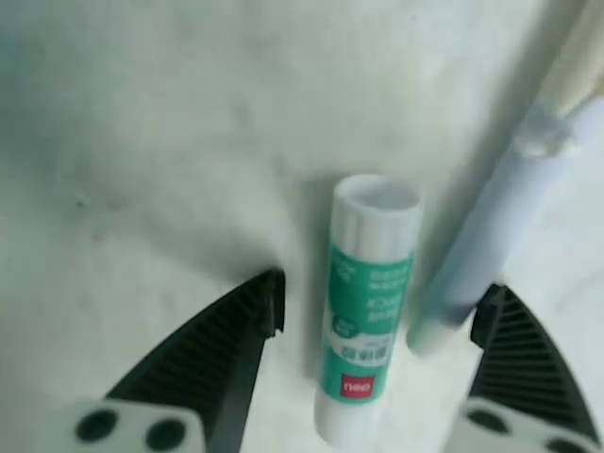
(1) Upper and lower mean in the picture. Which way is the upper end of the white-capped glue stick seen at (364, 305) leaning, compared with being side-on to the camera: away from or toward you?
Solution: Toward me.
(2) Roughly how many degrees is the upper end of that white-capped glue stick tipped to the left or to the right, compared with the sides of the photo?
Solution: To the right by 8°.
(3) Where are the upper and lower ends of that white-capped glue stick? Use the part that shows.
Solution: (383, 176) and (343, 449)
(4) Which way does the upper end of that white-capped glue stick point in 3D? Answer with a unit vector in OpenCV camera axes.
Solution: x=0.05, y=-0.88, z=-0.46
